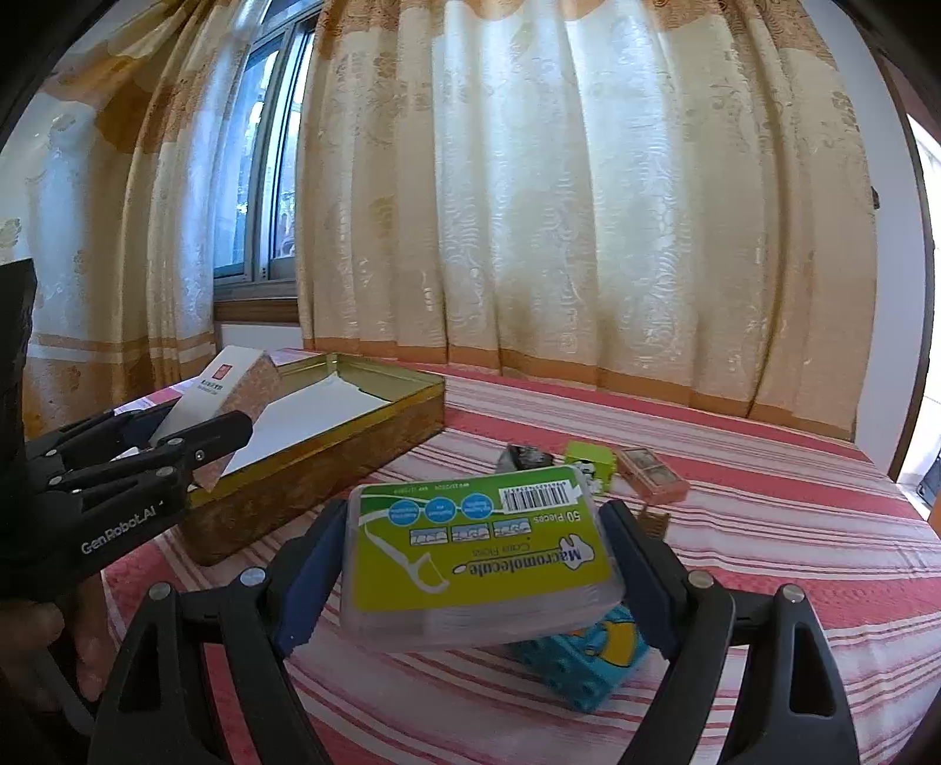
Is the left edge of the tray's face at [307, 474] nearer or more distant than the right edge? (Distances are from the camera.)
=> nearer
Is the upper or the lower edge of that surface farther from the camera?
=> the lower edge
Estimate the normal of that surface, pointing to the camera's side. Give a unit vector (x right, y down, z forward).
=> x=0.86, y=0.19, z=-0.48
